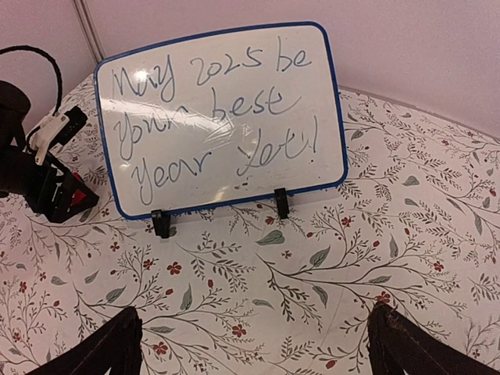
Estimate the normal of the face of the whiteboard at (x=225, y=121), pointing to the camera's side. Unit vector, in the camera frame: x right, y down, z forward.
[0.05, 0.20, -0.98]

